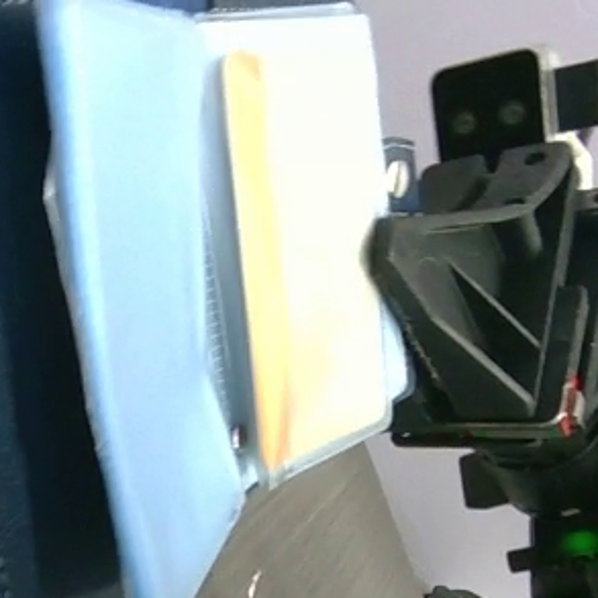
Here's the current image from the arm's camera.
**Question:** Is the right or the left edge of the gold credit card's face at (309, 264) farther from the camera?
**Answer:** the right edge

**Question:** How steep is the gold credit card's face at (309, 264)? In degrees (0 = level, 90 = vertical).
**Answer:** 24 degrees

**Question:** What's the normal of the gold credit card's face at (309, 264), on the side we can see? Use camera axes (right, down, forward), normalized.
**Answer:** [0.82, -0.03, -0.57]

